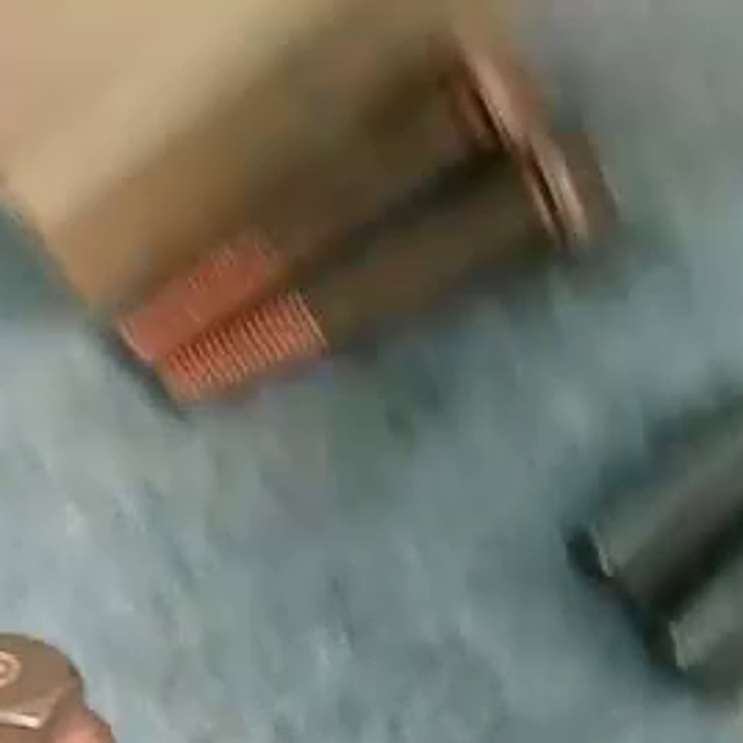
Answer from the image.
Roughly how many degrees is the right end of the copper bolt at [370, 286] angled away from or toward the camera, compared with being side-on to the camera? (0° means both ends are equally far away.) 2° away
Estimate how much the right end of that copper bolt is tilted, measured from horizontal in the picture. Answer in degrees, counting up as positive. 28
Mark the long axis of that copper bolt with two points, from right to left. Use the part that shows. [599, 166] and [169, 392]
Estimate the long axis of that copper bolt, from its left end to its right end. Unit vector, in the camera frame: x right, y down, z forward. [0.90, -0.44, 0.02]
